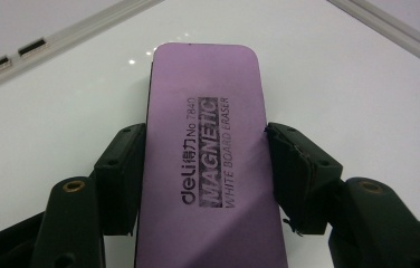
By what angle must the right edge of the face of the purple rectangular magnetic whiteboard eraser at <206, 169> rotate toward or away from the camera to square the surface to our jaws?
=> Turn it toward the camera by 2 degrees.
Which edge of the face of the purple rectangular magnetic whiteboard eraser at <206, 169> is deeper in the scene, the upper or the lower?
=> The upper edge.
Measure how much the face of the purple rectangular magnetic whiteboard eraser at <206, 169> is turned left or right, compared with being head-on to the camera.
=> Right by 7 degrees.
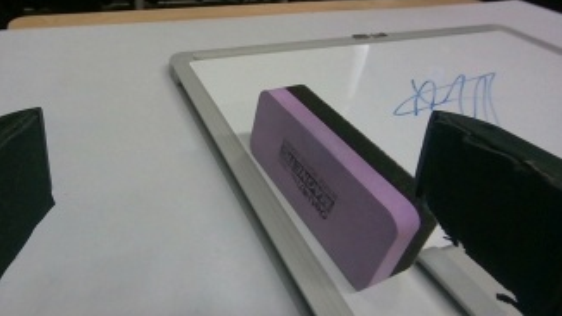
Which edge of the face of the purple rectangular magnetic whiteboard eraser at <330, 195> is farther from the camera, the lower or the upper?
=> The lower edge.
